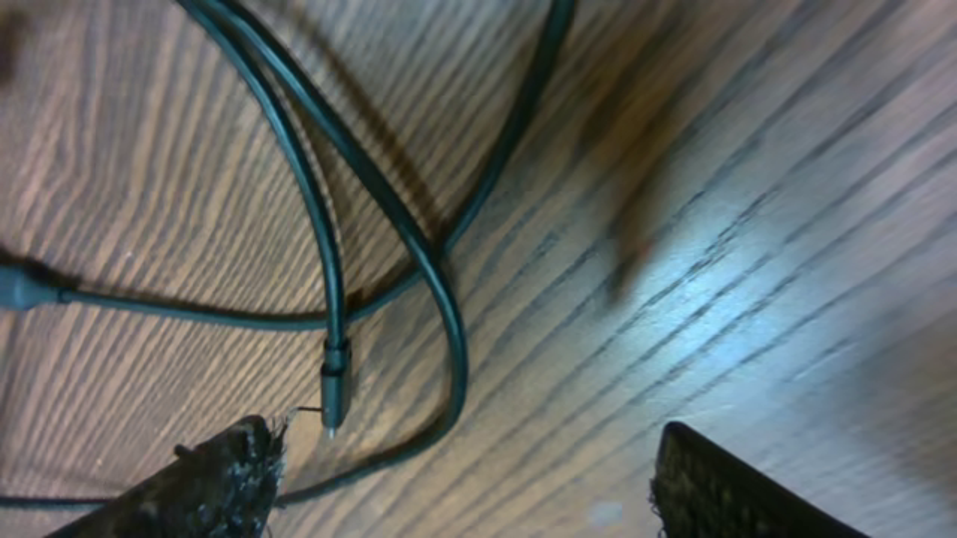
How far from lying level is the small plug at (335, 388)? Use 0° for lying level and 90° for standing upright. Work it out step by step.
Ends: upper (339, 341); lower (331, 438)
Axis, lower to upper (right, down, forward): (0.19, -0.87, -0.45)
Up: (-0.16, 0.48, -0.86)
Result: 4 deg
